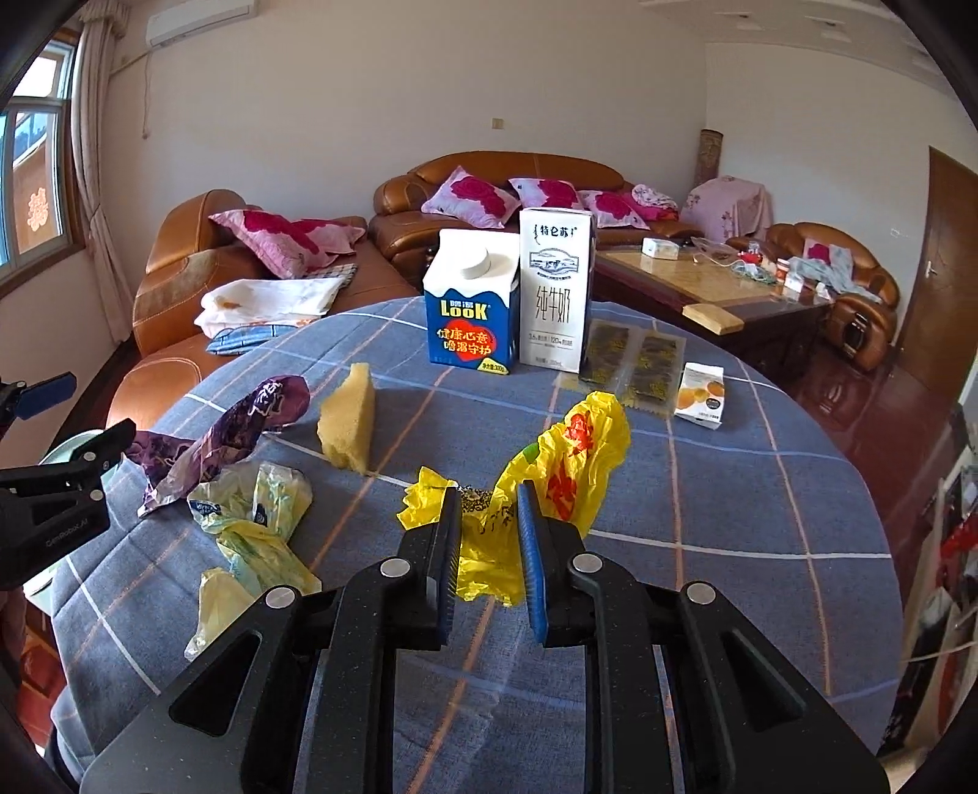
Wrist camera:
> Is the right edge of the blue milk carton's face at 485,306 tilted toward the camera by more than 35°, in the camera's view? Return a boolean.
false
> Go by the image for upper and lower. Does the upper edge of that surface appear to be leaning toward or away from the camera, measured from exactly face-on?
toward the camera
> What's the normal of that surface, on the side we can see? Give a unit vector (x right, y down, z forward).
x=-0.30, y=0.54, z=-0.78
